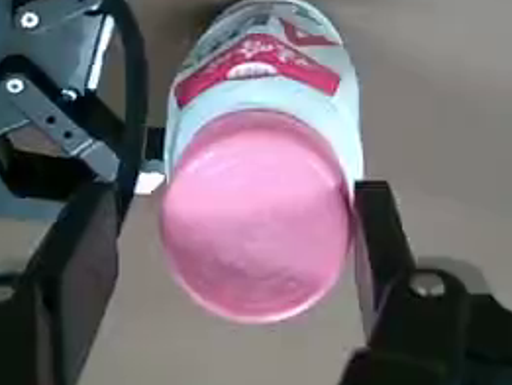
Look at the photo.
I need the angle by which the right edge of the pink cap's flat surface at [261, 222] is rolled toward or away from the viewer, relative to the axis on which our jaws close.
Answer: toward by 2°
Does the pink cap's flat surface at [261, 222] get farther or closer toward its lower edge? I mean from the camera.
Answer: farther
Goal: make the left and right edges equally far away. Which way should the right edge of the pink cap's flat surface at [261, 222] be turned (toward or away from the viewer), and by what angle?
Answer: turn it away from the viewer by 3°
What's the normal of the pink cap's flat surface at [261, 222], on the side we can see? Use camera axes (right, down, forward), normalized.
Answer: (-0.07, 0.14, -0.99)
